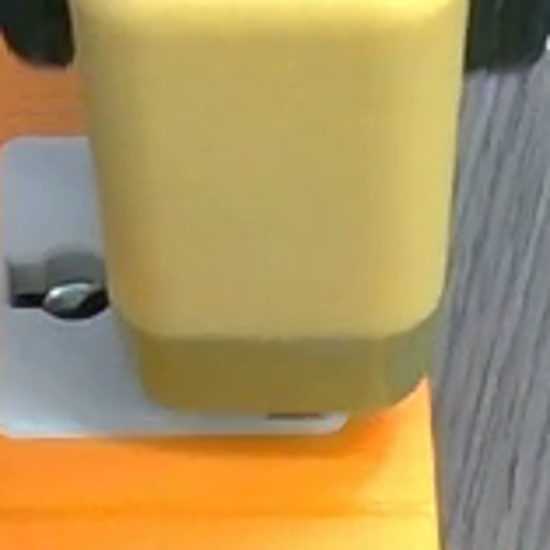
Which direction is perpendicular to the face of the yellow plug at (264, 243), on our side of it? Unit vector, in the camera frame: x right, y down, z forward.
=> x=-0.03, y=0.72, z=-0.69
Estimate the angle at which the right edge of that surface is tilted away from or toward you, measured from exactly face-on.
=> 2 degrees toward me
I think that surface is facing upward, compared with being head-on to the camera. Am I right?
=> No
